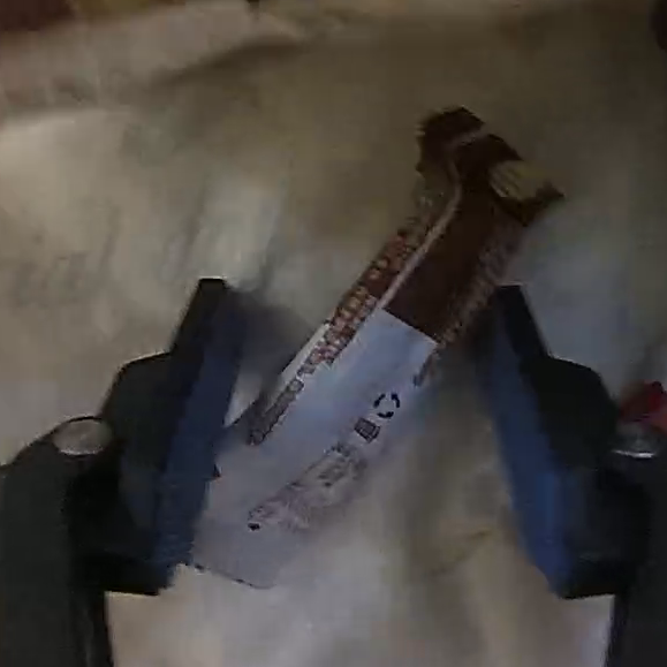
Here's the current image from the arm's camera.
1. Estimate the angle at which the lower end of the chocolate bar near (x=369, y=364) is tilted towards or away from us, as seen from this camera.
6 degrees away
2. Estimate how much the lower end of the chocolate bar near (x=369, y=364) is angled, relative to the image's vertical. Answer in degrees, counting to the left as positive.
35
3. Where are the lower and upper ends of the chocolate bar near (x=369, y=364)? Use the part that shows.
(x=208, y=577) and (x=518, y=140)
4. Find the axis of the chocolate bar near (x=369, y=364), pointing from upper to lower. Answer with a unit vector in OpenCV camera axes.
x=-0.57, y=0.82, z=0.09
